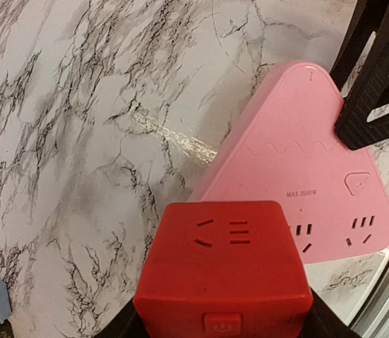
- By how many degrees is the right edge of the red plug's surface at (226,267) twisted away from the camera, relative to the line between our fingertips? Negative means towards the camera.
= 1
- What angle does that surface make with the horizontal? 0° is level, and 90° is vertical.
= 62 degrees
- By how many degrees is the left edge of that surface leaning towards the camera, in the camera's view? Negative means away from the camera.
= 0
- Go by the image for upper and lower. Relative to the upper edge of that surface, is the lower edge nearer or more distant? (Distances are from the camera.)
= nearer
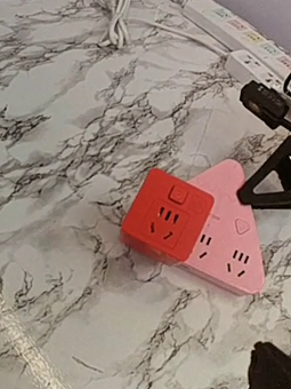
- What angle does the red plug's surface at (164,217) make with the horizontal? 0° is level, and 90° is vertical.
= 25 degrees
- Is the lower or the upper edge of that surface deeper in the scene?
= upper
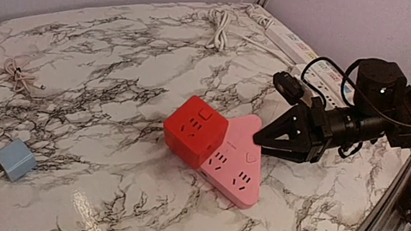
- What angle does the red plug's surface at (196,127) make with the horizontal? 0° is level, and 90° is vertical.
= 24 degrees
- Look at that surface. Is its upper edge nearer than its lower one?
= no
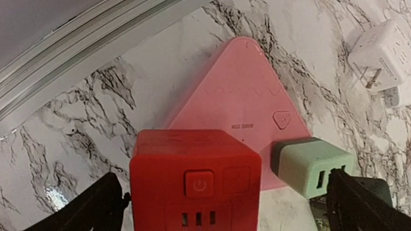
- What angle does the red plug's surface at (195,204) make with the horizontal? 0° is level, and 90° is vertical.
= 12 degrees
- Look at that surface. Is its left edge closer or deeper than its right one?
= closer
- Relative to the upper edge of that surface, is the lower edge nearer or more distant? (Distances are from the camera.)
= more distant
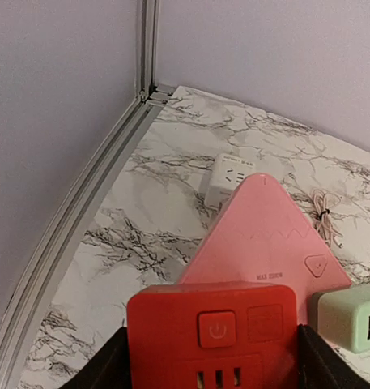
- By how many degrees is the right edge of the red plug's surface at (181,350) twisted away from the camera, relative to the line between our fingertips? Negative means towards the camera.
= 8
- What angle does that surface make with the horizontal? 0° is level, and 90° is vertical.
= 17 degrees
